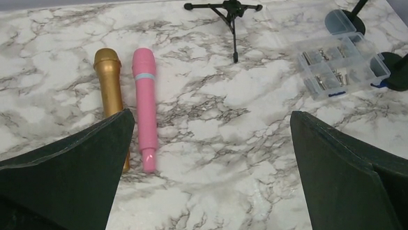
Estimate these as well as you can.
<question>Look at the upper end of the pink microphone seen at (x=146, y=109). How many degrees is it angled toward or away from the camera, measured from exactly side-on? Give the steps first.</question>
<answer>Ends: upper (x=143, y=48); lower (x=150, y=172)
Axis, lower to upper (right, down, forward): [-0.15, -0.92, 0.35]
Result: 24° away</answer>
